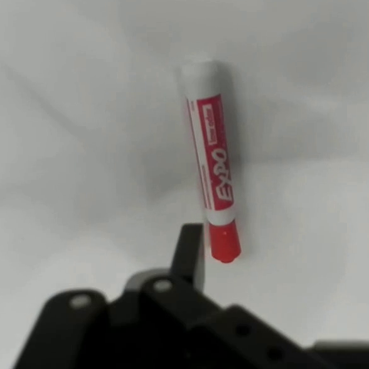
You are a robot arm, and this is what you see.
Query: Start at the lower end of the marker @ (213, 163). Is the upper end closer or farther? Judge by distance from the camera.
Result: closer
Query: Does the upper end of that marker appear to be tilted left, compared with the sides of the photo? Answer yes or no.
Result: yes
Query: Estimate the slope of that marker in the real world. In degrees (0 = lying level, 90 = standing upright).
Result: 2°
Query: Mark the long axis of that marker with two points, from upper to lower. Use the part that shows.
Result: (197, 62) and (229, 262)
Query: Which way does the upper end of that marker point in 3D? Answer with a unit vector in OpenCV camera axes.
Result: (-0.17, -0.91, -0.38)
